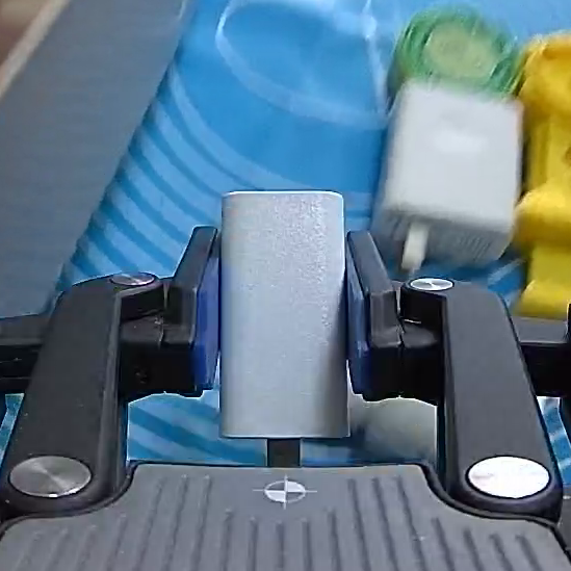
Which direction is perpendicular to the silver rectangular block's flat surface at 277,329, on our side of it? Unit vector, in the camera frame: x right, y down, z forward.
(-0.11, -0.27, -0.96)
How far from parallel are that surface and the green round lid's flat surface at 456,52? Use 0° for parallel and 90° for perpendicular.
13°
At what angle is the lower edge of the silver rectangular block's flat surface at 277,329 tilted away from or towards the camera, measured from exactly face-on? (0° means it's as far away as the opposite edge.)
towards by 13°
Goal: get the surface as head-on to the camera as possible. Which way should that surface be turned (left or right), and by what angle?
turn it right by 7°
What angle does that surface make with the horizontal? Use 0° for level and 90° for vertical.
13°
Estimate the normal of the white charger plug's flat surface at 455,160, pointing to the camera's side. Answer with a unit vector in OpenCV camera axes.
(0.10, -0.37, -0.92)
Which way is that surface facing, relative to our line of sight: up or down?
up
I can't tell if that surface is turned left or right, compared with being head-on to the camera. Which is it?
right
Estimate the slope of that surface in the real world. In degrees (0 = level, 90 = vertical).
1°
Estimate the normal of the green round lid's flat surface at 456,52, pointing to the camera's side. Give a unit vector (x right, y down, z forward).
(0.09, -0.39, -0.92)
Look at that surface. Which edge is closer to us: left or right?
left
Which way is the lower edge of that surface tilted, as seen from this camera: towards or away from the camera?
towards
